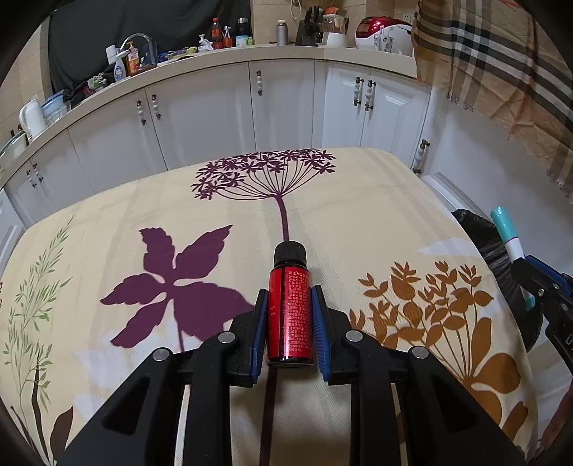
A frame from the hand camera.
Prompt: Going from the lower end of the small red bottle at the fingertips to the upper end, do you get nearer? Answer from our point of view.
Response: No

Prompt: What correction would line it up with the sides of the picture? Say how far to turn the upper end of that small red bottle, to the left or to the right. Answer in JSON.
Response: {"turn": "none", "degrees": 0}

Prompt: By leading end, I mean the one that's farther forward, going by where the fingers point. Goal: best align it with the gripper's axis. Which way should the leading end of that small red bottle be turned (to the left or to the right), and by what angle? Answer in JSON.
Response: {"turn": "left", "degrees": 1}

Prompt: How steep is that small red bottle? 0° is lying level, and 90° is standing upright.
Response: 1 degree

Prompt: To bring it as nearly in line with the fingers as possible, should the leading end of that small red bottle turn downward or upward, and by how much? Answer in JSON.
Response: {"turn": "down", "degrees": 33}

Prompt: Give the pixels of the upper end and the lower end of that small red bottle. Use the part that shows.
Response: (290, 241) and (289, 367)

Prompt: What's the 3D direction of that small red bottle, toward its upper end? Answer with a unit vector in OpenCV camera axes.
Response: [0.02, -0.72, 0.69]

